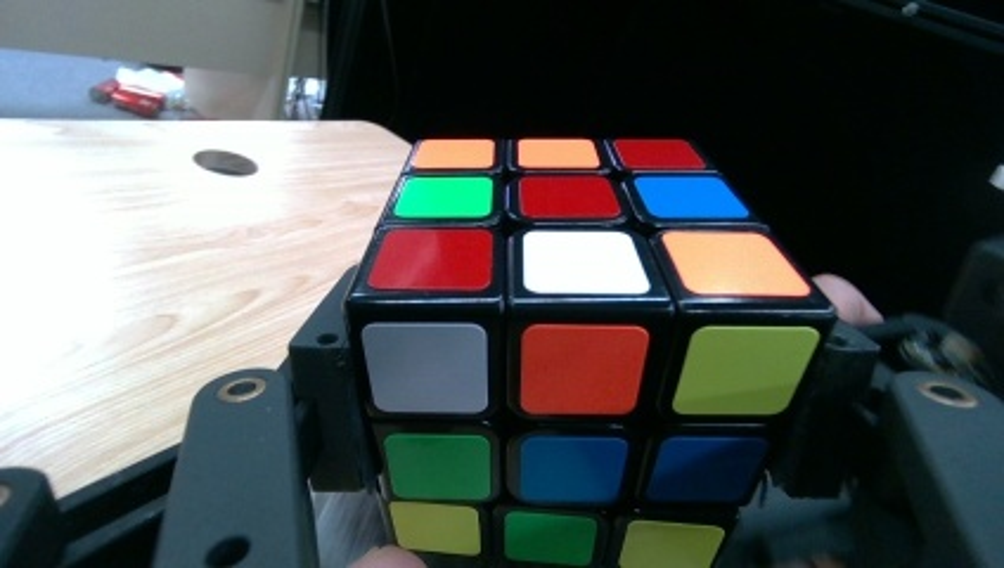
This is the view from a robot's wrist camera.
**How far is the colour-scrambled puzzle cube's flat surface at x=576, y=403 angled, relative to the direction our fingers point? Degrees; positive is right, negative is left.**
-3

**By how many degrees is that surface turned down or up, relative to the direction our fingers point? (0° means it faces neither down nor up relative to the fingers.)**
Down by 12°

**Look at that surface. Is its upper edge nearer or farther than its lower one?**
Nearer

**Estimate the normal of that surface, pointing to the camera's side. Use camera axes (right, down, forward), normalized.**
[-0.04, 0.49, -0.87]

